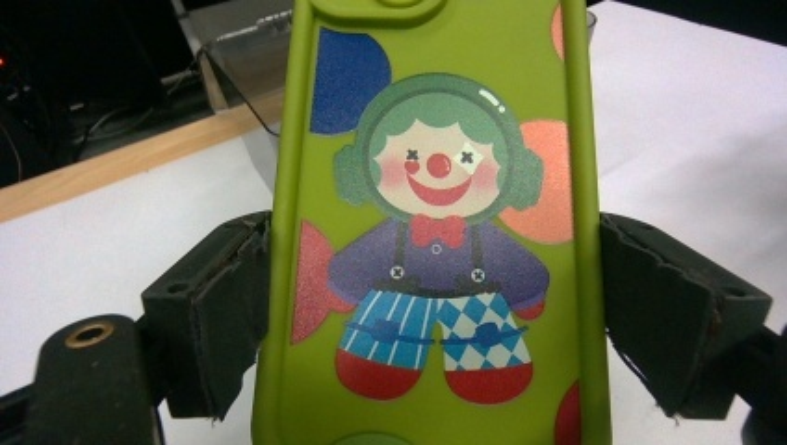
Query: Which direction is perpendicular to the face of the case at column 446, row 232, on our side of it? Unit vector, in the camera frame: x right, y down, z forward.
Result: (0.00, -0.19, -0.98)
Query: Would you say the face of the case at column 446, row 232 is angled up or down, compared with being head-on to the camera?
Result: up
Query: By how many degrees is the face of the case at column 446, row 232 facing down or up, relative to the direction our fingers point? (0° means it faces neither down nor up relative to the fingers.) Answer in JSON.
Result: {"direction": "up", "degrees": 29}
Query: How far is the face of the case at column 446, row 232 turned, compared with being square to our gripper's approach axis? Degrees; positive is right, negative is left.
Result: 0
